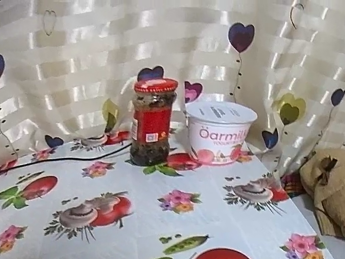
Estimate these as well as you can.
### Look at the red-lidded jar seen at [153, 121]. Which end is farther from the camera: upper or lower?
Lower

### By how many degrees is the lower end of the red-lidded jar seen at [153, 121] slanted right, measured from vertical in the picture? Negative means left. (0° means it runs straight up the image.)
-6

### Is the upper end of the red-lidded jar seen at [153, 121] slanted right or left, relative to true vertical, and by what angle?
Right by 1 degree

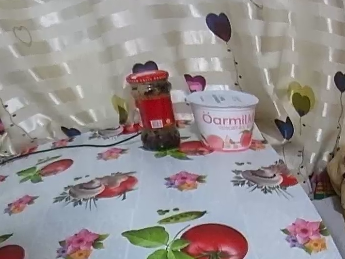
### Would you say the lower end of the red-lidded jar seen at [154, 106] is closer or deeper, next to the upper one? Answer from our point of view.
Deeper

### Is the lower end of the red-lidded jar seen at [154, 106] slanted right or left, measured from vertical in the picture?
Right

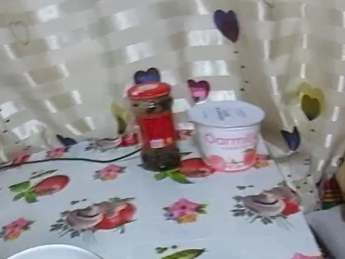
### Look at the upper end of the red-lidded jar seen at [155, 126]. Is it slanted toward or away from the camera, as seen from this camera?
Toward

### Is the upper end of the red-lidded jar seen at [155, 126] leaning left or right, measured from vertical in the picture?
Left

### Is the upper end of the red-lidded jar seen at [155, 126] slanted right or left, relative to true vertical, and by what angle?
Right by 1 degree

